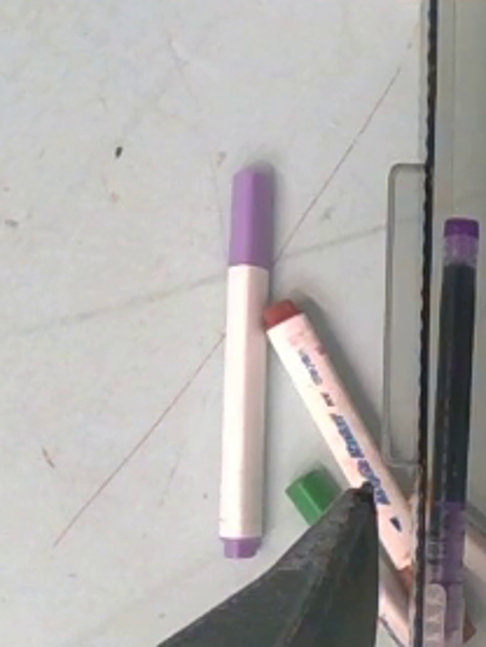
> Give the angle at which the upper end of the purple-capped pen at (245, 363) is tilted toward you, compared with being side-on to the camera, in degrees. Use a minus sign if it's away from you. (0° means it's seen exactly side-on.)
-4
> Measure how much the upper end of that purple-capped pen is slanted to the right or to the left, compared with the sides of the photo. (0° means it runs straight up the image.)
right by 2°
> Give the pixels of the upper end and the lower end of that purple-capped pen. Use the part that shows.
(252, 168) and (239, 557)
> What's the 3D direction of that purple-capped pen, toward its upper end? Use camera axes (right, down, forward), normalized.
[0.04, -0.99, 0.11]
